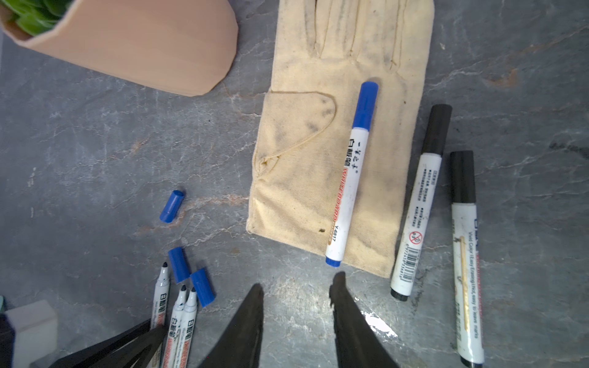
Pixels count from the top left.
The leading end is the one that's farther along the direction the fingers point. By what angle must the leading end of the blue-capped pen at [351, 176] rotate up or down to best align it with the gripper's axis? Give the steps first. Ends: upper [370, 81]; lower [332, 266]
Axis, lower to upper (right, down, forward): [0.21, -0.98, -0.04]
Fingers: [0.00, -0.48, 0.88]
Result: Turn it down by 64 deg
